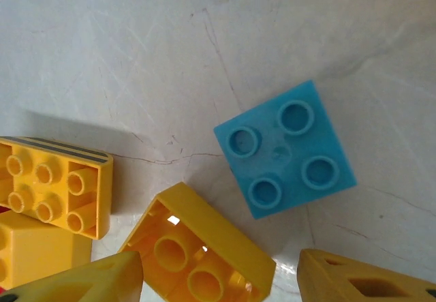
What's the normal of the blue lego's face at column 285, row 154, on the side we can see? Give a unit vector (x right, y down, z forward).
(-0.35, 0.09, -0.93)
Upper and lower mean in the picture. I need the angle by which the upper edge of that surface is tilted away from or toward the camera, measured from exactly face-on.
Toward the camera by 6 degrees
